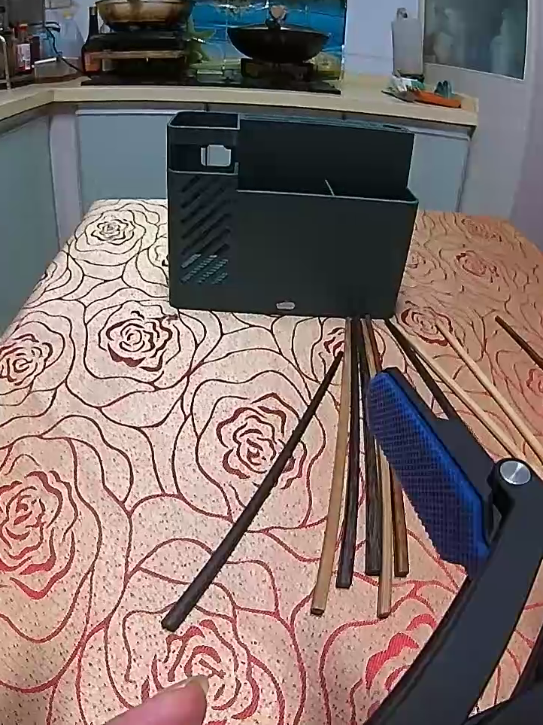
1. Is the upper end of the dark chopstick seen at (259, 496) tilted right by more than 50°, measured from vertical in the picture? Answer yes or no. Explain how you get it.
Ends: upper (340, 353); lower (165, 629)
Result: No.
